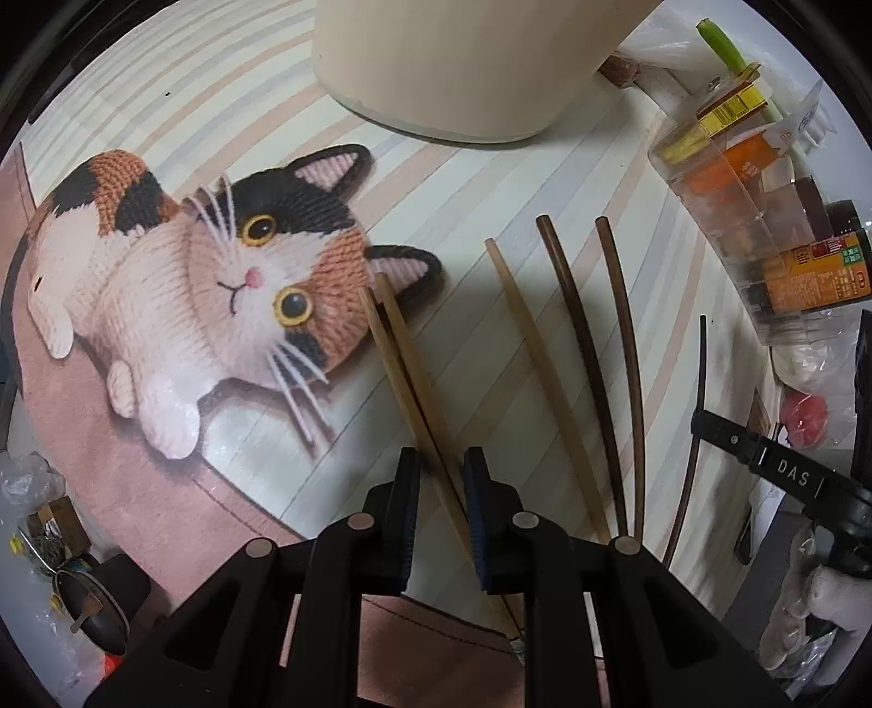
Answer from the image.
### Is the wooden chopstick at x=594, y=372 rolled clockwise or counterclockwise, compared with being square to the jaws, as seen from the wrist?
CCW

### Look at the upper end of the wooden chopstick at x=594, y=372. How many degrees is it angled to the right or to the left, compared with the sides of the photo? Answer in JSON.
{"direction": "left", "degrees": 14}

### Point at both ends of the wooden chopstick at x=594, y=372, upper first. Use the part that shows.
x=540, y=215 and x=623, y=535

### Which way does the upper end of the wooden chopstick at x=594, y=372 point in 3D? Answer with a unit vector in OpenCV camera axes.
x=-0.30, y=-0.95, z=0.03

